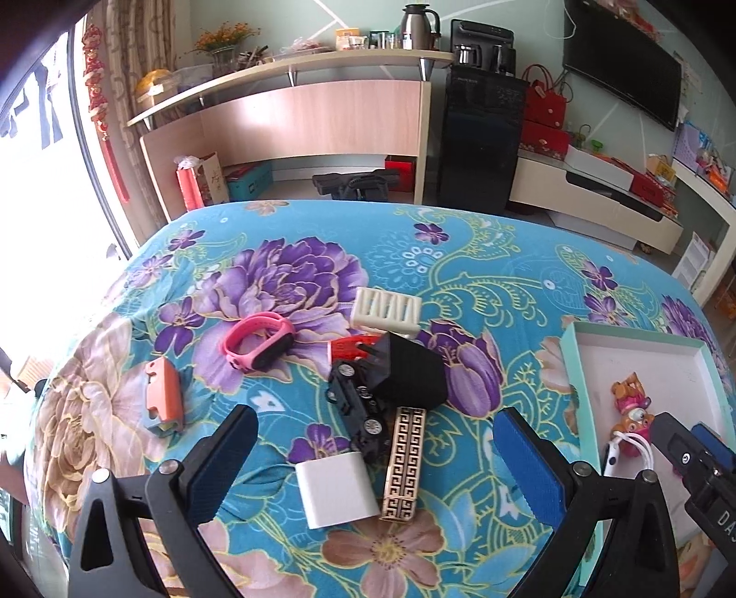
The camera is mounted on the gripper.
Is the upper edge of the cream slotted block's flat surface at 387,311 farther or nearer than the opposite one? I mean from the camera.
farther
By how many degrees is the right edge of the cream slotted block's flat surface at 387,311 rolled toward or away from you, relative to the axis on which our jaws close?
4 degrees away
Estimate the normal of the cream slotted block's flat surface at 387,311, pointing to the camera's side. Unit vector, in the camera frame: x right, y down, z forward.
[0.07, -0.62, -0.78]
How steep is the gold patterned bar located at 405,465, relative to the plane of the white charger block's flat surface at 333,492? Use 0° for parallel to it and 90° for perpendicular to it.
2 degrees
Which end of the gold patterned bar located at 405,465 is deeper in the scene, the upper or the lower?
upper
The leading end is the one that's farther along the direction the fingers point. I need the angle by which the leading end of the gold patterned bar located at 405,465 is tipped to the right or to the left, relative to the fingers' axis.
12 degrees right
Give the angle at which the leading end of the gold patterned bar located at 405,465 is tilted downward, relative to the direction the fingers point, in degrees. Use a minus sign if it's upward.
-33
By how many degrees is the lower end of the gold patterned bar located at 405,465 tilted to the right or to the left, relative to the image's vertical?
9 degrees left
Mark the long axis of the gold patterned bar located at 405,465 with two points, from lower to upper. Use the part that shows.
395,522 and 412,408
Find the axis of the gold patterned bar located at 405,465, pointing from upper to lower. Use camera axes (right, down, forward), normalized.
[-0.19, 0.67, -0.72]
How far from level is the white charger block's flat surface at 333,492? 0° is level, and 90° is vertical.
1 degree
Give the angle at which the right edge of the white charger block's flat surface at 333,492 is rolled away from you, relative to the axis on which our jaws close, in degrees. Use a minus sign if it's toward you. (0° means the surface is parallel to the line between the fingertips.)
0
